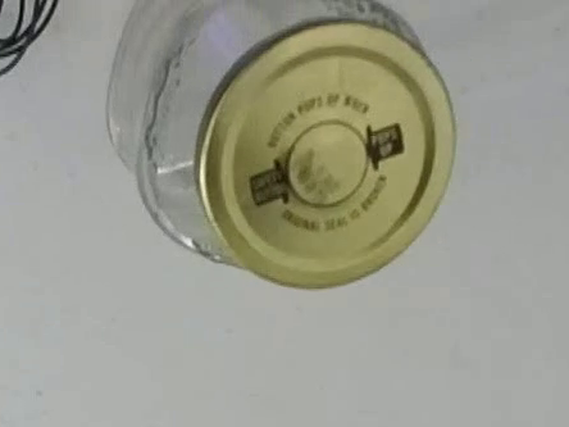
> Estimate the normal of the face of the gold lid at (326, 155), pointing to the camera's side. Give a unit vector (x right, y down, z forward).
x=0.21, y=0.20, z=-0.96
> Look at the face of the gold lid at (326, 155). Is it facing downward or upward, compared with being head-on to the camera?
Down.
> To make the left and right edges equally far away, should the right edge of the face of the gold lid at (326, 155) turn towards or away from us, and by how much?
Turn it 15° towards us.
